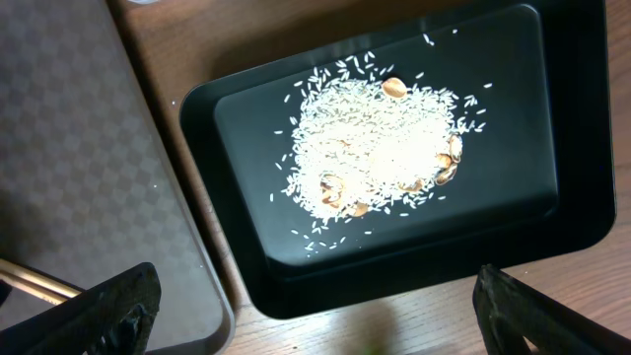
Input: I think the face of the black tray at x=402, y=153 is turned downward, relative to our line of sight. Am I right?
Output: Yes
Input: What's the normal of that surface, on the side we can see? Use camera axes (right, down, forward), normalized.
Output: x=-0.02, y=0.27, z=-0.96
